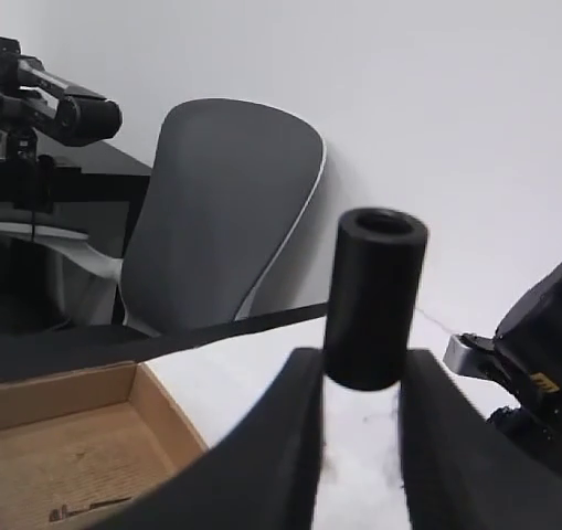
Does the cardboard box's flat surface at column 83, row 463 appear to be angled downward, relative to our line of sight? No
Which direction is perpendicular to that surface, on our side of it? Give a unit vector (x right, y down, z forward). (0.18, -0.92, -0.35)
